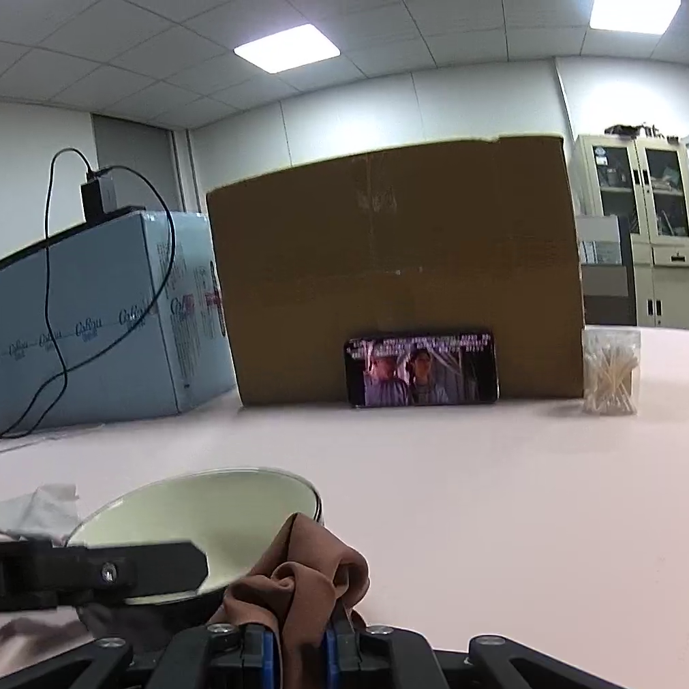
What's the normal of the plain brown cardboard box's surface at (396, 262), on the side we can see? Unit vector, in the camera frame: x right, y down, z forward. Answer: [-0.31, 0.15, -0.94]
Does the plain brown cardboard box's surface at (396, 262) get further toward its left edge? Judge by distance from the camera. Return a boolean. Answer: true
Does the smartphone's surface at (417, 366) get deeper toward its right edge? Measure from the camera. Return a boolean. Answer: false
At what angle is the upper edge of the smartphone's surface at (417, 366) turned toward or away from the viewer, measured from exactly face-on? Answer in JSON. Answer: {"direction": "away", "degrees": 1}
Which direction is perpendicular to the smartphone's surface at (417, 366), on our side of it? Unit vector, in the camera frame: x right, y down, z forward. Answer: [-0.29, -0.05, -0.96]
